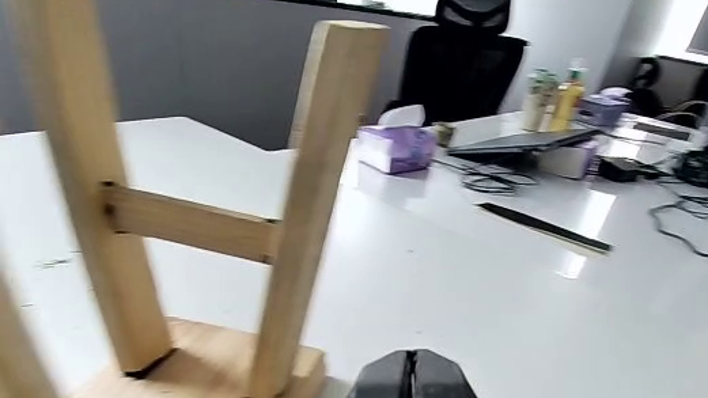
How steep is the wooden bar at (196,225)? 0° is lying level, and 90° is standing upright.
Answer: 3°.
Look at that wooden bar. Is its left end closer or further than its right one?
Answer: Further.
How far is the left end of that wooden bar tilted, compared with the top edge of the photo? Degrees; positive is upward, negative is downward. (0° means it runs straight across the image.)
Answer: 12
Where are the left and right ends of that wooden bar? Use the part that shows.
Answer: (102,205) and (275,242)
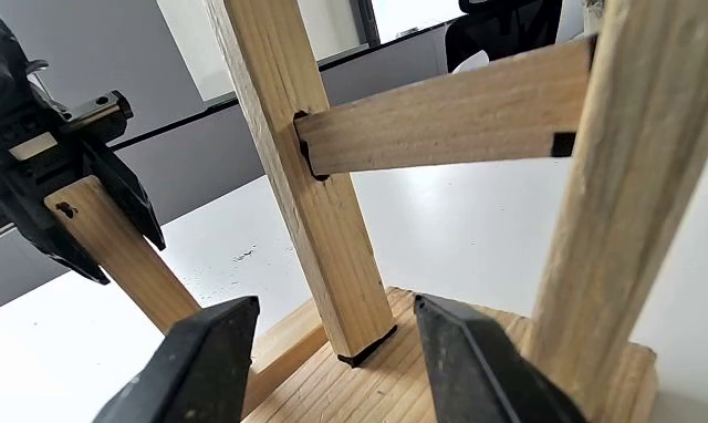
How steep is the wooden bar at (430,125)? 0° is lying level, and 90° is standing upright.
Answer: 0°.
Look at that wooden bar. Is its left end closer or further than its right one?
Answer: Further.
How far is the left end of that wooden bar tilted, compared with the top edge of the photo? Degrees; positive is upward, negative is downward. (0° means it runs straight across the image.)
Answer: -10
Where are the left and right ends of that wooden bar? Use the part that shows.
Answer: (301,149) and (590,96)
